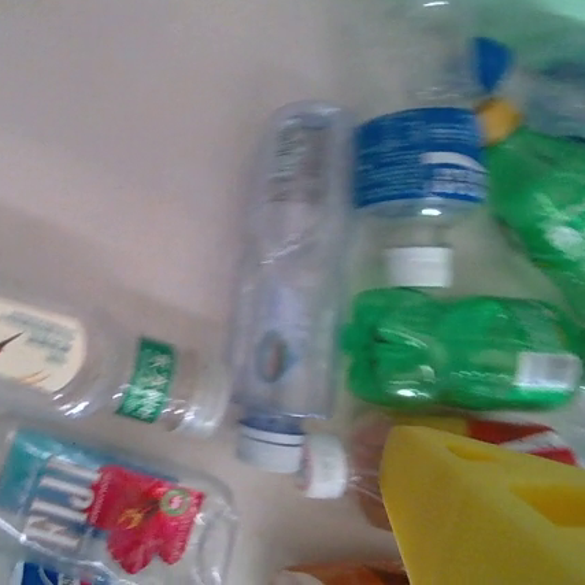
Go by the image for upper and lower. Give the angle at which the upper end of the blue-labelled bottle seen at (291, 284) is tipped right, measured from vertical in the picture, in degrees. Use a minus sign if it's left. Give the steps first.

Ends: upper (309, 101); lower (271, 470)
Result: 6

